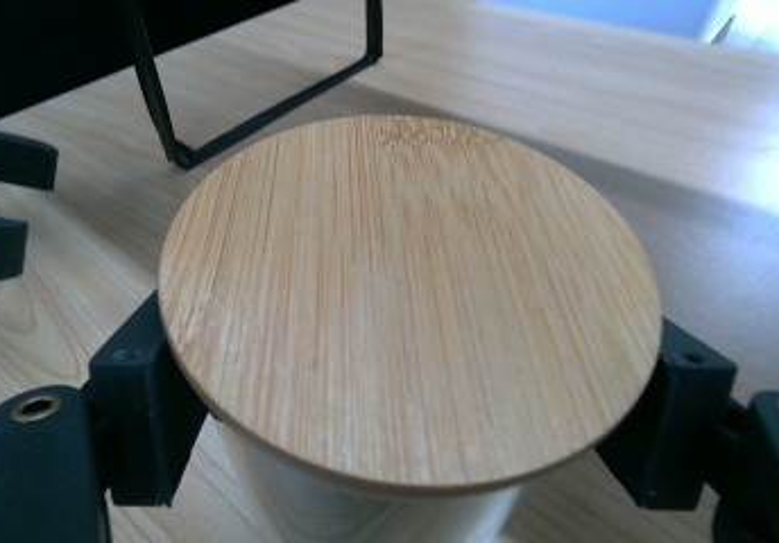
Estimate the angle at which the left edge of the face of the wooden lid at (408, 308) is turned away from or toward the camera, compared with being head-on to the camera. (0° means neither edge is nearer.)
8° toward the camera

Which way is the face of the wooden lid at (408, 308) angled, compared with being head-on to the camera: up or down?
Up

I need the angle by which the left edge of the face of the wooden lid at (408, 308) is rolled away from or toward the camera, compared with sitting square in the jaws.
1° away from the camera

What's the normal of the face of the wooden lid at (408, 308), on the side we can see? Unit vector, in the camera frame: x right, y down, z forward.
[0.08, -0.66, -0.75]

